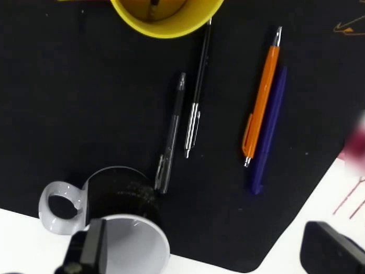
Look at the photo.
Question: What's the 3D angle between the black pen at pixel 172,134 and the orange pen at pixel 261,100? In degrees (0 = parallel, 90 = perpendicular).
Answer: 3°

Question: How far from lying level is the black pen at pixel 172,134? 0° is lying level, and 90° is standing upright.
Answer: 1°

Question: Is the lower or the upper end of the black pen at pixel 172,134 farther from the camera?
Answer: lower

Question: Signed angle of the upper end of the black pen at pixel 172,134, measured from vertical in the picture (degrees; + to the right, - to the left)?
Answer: 12

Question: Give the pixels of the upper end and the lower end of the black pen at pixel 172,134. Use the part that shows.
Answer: 185,72 and 159,193

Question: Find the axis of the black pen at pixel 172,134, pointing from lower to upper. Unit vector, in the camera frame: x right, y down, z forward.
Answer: (0.20, -0.93, -0.31)

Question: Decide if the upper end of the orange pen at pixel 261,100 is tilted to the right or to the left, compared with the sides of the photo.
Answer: right

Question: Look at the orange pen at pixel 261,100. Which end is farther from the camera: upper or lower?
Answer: lower

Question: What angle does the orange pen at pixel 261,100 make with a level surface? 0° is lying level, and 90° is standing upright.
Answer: 3°

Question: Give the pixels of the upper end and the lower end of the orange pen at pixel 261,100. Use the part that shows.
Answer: 280,26 and 243,166

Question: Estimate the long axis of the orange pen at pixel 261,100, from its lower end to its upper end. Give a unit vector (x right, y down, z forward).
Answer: (0.16, -0.95, -0.28)

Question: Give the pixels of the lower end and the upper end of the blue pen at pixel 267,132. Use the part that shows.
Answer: 252,194 and 284,66

